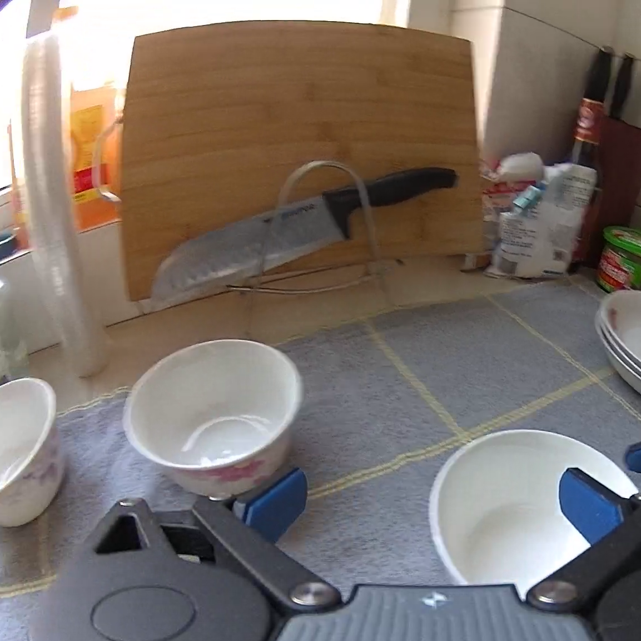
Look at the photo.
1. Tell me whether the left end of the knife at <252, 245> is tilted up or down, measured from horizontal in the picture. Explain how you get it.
Ends: left <145, 293>; right <363, 206>
Result: Down.
